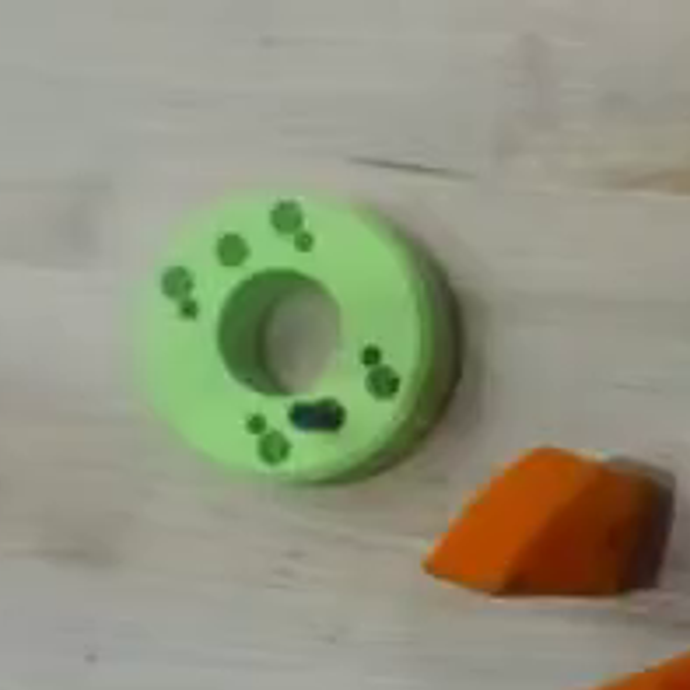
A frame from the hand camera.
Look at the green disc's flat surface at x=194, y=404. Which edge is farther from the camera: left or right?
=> left
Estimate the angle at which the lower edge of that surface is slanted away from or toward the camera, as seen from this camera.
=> toward by 9 degrees
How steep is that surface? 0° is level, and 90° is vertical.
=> 0 degrees
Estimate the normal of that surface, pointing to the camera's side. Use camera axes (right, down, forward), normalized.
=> x=-0.48, y=-0.17, z=-0.86
